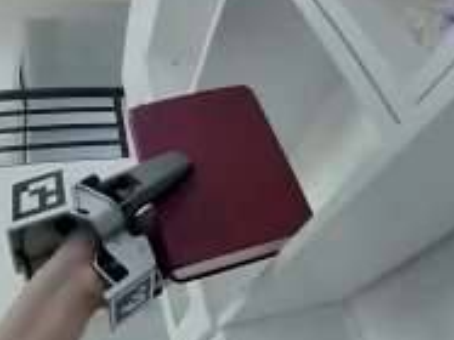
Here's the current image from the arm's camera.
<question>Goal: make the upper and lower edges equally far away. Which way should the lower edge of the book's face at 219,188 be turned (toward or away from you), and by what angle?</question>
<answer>turn it away from me by 35°</answer>
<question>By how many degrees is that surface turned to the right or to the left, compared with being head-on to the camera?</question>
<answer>to the right by 3°</answer>
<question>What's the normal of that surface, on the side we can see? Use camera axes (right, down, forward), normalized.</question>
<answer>x=0.06, y=-0.61, z=-0.79</answer>
